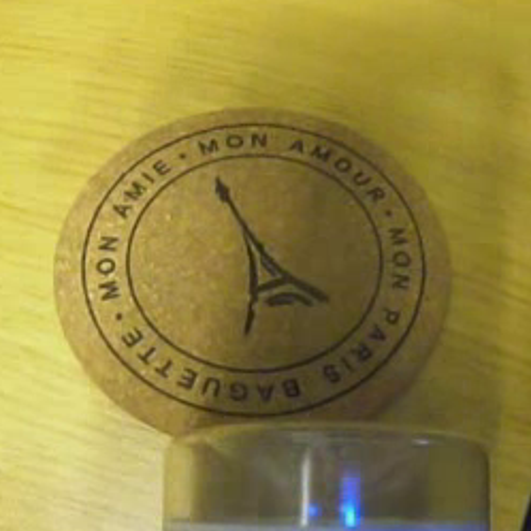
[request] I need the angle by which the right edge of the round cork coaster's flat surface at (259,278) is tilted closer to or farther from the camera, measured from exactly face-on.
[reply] 5 degrees farther from the camera
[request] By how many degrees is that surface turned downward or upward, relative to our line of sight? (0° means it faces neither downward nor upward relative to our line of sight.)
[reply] 22 degrees upward
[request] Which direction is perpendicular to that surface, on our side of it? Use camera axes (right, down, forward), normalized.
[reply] [0.10, -0.39, -0.92]
